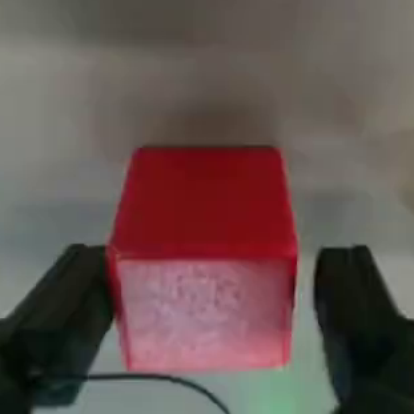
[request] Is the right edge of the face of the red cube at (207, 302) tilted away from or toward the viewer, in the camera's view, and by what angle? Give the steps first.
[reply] Normal (right, down, forward): (-0.02, 0.58, -0.82)
Result: 1 degree toward the viewer
